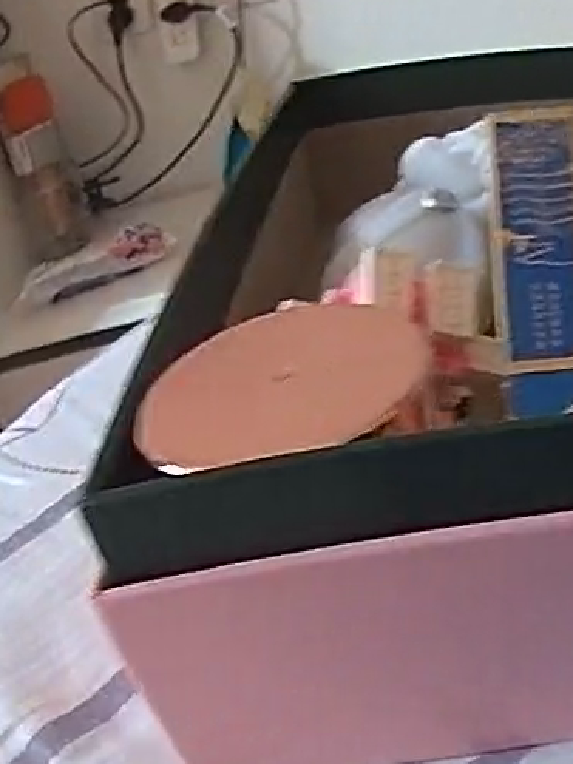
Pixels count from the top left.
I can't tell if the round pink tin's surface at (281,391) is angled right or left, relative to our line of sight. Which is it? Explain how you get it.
Normal (right, down, forward): [-0.25, -0.80, -0.54]
Result: left
